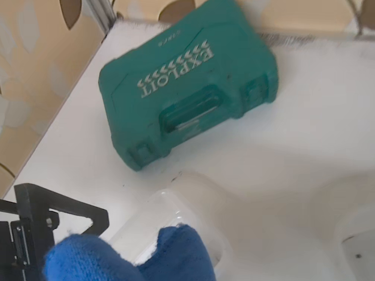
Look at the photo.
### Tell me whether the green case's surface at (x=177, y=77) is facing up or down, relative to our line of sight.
up

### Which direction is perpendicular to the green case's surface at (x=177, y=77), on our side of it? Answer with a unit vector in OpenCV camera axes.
x=-0.23, y=-0.57, z=-0.79

